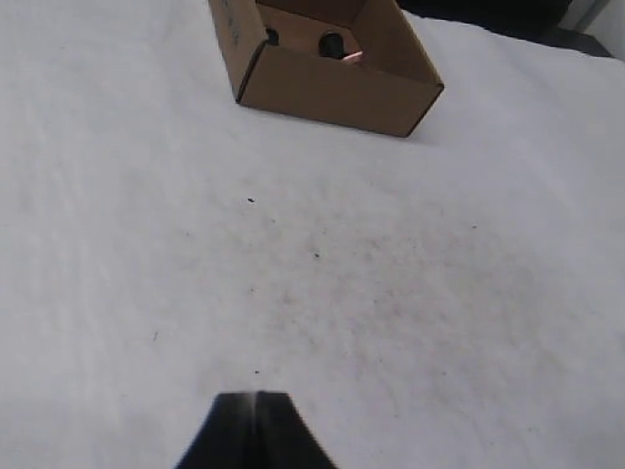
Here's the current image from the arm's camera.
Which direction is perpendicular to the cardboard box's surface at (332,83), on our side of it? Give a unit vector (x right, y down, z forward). [0.22, 0.78, -0.58]
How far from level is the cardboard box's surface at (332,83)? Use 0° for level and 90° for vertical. 88 degrees.
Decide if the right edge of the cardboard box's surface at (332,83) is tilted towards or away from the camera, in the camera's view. Away from the camera.
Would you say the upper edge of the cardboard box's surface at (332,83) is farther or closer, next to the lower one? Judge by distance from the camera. Closer.
